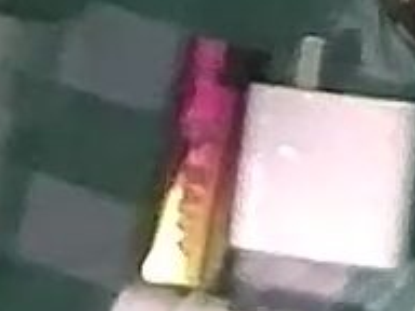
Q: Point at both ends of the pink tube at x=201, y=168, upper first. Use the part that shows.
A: x=222, y=43 and x=180, y=291
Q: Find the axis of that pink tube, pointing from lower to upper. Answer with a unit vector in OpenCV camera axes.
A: (0.17, -0.98, -0.11)
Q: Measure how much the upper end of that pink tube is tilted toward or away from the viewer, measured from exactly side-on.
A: 7 deg toward the viewer.
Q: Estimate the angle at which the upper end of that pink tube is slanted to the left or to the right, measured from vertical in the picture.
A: 10 deg to the right.
